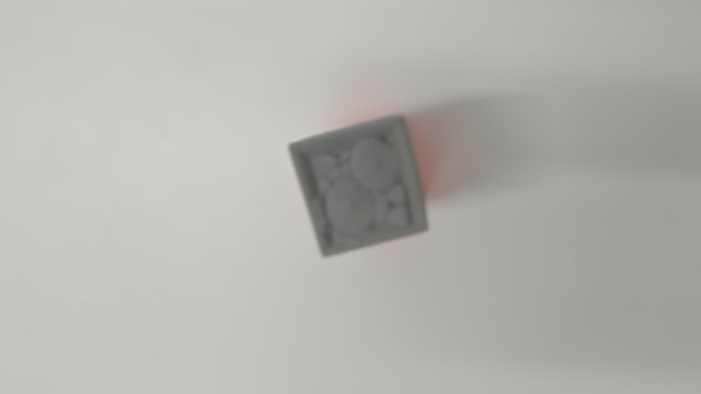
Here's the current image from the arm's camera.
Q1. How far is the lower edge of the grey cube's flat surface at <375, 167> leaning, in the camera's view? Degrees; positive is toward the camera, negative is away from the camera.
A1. -6

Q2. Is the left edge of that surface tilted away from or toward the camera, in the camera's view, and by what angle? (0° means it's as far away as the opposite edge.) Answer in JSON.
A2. {"direction": "away", "degrees": 4}

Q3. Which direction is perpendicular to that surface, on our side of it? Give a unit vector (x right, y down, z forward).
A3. x=-0.11, y=0.15, z=-0.98

